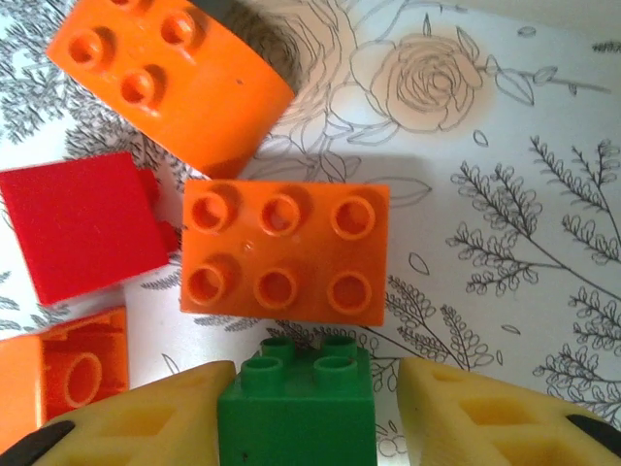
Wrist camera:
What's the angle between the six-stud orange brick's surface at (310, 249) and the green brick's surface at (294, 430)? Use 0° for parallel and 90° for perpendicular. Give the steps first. Normal (right, down, forward): [-0.11, 0.00, -0.99]
Other normal: [-0.09, -0.01, -1.00]
Result: 1°.
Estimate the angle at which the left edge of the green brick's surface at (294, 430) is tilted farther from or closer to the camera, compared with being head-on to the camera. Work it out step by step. Normal (right, down, forward): [-0.09, -0.01, -1.00]
Result: Farther from the camera by 8°.
